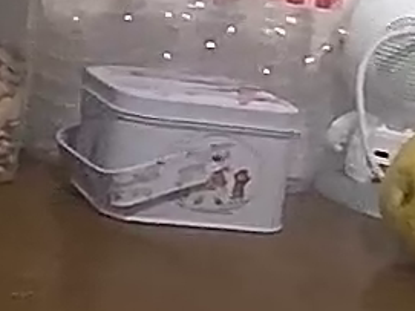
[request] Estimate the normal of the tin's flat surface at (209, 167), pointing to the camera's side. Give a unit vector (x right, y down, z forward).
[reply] [0.44, 0.19, -0.88]
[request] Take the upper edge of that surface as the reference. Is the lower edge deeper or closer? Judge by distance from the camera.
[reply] deeper
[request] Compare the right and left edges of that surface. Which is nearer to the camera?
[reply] left
